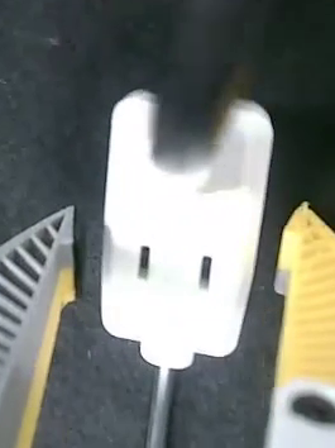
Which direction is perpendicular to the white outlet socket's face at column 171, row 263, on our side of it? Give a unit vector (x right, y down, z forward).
(-0.12, 0.26, -0.96)
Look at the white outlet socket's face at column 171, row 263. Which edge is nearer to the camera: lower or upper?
upper
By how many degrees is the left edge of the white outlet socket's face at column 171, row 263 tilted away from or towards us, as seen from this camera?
away by 7 degrees
